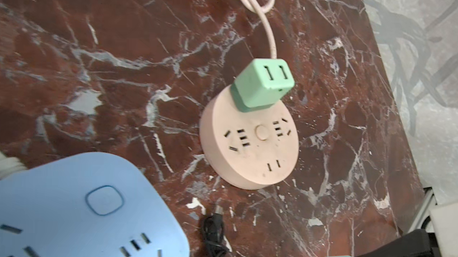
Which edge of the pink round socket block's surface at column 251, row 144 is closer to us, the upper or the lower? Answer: The lower edge
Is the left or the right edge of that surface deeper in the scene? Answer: The right edge
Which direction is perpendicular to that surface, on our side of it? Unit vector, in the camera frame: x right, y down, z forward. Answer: [0.46, -0.32, -0.83]
